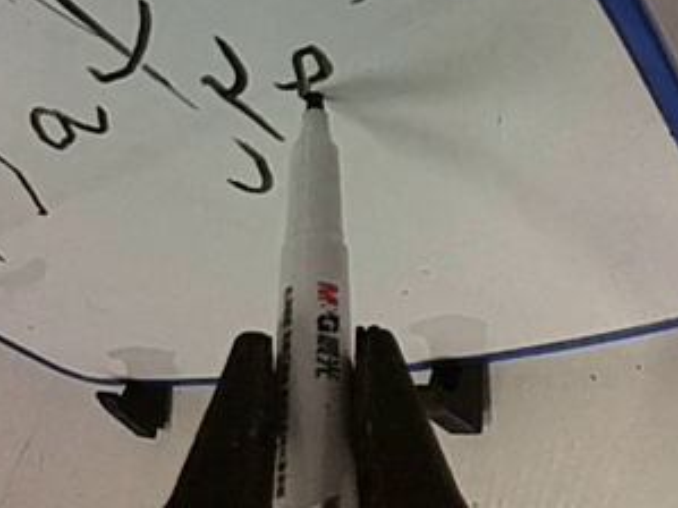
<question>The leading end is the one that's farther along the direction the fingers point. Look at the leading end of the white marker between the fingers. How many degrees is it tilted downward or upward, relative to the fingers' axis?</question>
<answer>6 degrees down</answer>
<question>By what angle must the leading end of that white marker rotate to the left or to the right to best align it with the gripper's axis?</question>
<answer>0 degrees</answer>
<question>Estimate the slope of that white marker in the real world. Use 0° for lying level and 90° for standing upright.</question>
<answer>28 degrees</answer>
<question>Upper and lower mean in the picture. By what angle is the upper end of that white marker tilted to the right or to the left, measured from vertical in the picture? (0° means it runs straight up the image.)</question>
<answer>1 degree left</answer>
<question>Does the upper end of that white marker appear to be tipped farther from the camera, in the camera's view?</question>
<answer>yes</answer>
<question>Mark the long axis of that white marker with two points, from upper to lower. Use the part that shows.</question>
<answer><314, 94> and <320, 507></answer>
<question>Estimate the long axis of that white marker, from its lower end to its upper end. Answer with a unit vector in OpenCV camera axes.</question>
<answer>[-0.03, -0.65, 0.76]</answer>
